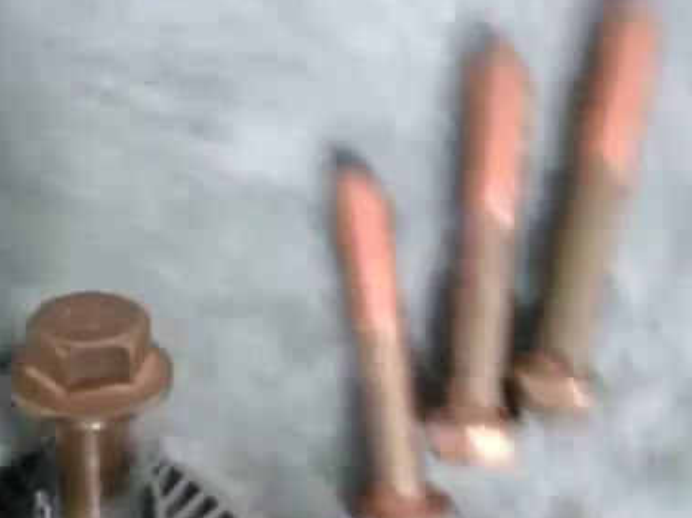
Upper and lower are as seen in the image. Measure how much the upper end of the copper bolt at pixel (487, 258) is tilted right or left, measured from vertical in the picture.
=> 5 degrees right
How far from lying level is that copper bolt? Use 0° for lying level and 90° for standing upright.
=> 5 degrees
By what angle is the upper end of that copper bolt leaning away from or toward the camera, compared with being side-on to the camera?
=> 6 degrees toward
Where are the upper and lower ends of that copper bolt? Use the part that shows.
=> (504, 38) and (470, 463)
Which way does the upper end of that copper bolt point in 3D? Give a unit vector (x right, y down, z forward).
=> x=0.03, y=-0.99, z=-0.11
